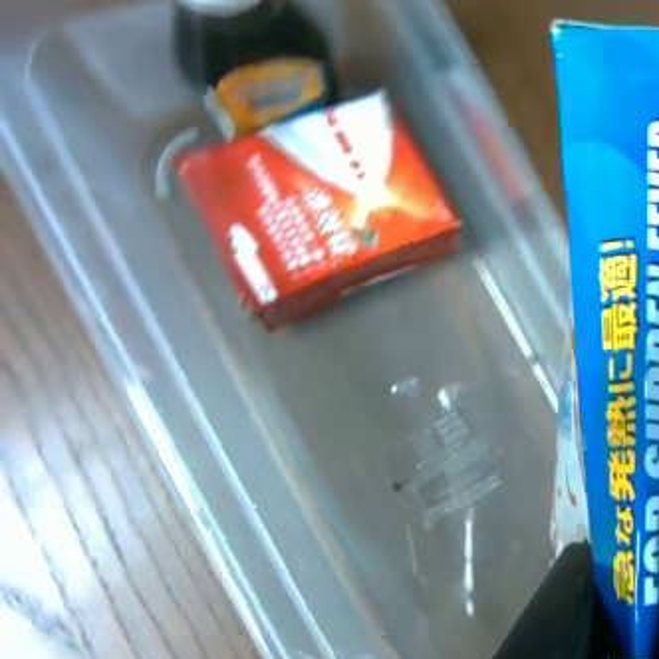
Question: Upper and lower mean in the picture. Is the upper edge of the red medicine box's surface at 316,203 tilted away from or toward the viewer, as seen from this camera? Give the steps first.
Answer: Normal (right, down, forward): [-0.11, -0.24, -0.97]
Result: Away.

